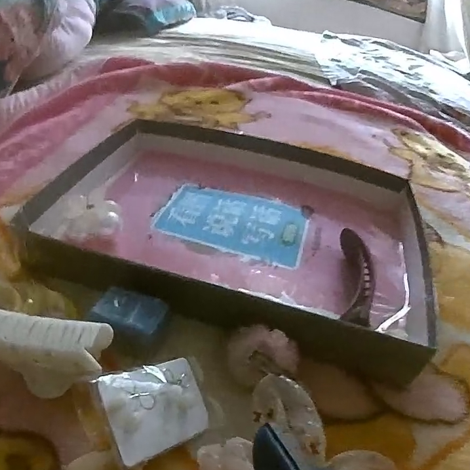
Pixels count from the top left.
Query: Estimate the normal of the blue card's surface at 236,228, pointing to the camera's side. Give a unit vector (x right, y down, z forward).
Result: x=0.10, y=-0.78, z=-0.62
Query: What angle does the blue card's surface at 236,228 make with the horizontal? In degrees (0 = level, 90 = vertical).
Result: 3°
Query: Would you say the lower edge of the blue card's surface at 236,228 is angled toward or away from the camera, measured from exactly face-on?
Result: toward
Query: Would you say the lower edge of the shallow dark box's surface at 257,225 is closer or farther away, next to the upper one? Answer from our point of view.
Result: closer
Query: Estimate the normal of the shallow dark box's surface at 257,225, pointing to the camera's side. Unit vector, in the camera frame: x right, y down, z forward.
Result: x=0.10, y=-0.80, z=-0.59
